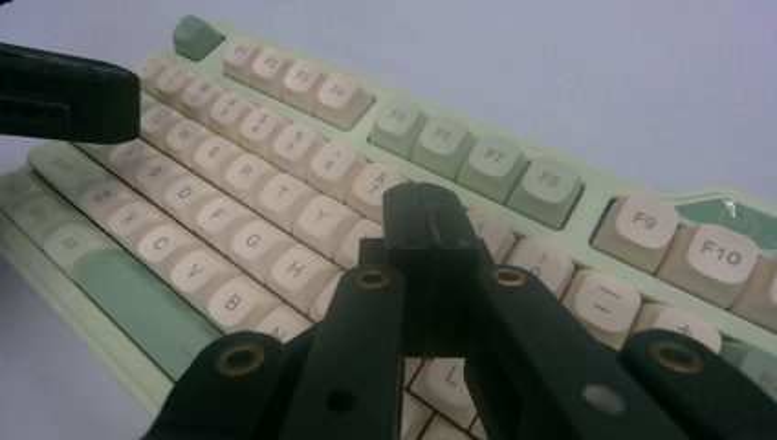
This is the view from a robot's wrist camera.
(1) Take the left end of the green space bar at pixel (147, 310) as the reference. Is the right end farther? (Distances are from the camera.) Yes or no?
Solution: no
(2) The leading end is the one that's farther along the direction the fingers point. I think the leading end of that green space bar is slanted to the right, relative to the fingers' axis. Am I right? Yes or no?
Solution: no
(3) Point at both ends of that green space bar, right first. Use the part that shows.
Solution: (199, 357) and (90, 259)
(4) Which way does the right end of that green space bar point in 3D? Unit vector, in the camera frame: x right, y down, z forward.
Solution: x=0.82, y=0.42, z=-0.39
